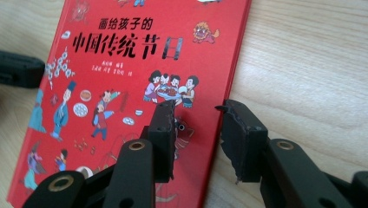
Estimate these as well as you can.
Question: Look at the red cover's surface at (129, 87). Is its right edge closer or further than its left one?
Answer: Closer

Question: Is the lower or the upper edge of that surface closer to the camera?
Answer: Lower

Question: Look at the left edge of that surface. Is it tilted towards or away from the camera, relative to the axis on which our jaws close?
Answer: Away

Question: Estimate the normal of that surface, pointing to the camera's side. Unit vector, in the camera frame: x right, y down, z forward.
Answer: x=-0.39, y=-0.14, z=-0.91

